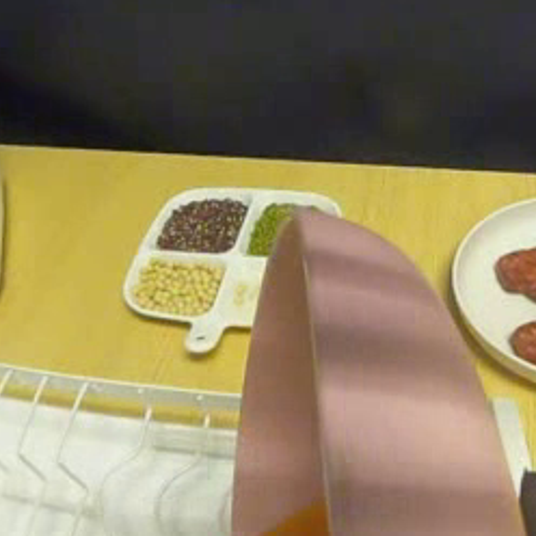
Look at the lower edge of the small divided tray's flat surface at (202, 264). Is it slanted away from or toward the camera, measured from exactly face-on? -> Toward the camera.
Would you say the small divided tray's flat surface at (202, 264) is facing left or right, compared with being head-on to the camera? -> Left.
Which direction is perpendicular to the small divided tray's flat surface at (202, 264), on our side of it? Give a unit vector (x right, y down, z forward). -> x=-0.14, y=-0.68, z=-0.72
